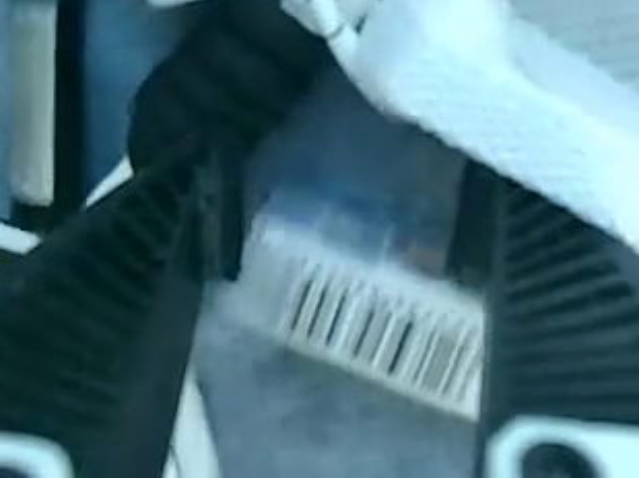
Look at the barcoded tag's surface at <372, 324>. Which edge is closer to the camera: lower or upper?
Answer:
the upper edge
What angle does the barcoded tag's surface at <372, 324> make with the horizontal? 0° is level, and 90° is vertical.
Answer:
5 degrees
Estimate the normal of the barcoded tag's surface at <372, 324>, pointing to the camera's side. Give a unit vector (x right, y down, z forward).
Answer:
(-0.15, 0.35, -0.93)
